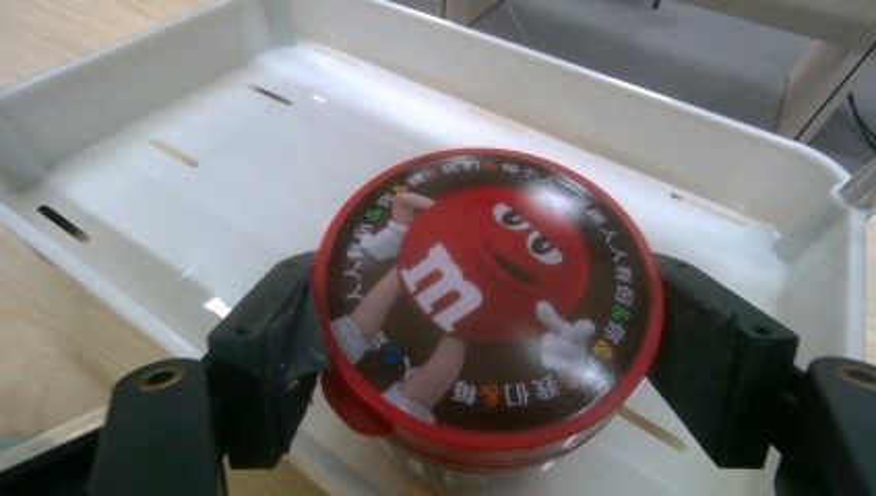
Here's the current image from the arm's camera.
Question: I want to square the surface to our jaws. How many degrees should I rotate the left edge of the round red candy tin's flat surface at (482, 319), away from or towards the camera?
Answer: Turn it towards the camera by 1 degree.

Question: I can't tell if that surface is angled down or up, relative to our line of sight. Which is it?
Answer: Up.

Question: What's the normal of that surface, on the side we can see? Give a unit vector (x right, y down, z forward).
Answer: x=0.00, y=-0.54, z=-0.84

